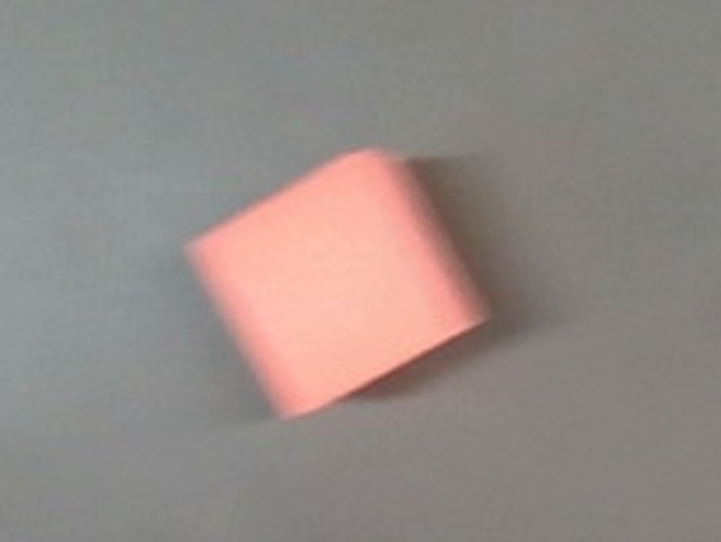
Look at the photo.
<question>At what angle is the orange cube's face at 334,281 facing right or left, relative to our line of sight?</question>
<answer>11 degrees left</answer>
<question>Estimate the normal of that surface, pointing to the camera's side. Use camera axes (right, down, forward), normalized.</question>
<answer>x=-0.16, y=0.02, z=-0.99</answer>
